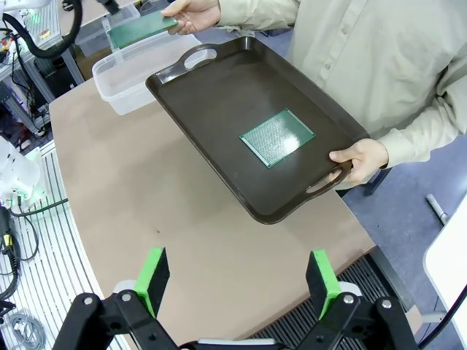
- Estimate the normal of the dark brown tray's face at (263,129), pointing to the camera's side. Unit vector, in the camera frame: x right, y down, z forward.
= x=0.03, y=-0.46, z=-0.89
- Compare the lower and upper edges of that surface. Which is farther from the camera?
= upper
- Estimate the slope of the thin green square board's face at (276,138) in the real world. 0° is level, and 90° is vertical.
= 2°
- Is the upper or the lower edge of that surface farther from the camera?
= upper
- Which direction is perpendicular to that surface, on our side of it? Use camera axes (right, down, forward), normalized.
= x=0.03, y=-0.47, z=-0.88
